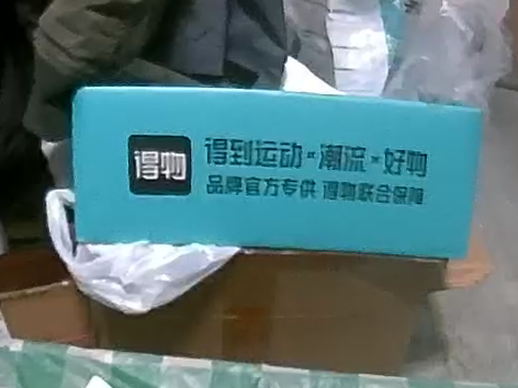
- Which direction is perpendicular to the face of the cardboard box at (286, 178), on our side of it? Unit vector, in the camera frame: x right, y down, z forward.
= [0.06, 0.26, -0.96]
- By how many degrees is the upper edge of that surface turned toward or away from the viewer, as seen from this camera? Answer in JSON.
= {"direction": "toward", "degrees": 14}
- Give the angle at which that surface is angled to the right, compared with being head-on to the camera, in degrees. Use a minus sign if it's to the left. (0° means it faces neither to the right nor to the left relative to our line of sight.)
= 6
